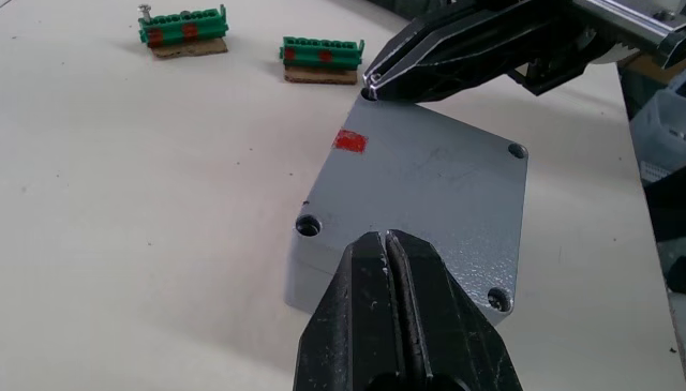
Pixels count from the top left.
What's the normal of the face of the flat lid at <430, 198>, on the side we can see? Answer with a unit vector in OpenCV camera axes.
(0.17, -0.56, -0.81)
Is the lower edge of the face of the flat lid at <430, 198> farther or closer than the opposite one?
closer
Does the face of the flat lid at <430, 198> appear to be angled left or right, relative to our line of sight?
right
